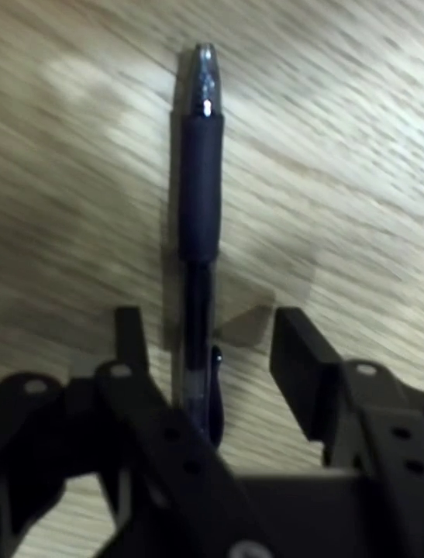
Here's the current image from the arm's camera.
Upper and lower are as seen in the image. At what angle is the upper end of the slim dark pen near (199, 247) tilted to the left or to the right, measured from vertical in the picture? 1° to the right.
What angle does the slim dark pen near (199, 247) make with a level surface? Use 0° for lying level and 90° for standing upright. 0°.
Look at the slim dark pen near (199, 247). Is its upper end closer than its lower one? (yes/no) Yes.
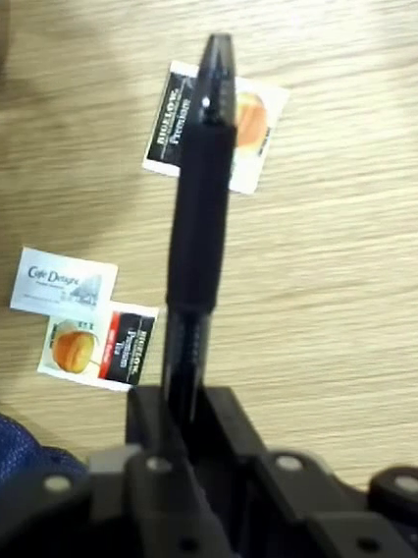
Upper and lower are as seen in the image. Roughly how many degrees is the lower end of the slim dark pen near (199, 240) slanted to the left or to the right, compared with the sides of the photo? 6° to the left.
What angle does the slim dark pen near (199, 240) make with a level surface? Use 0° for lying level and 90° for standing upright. 0°.
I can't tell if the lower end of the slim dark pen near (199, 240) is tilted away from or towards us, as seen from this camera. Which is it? Away from us.
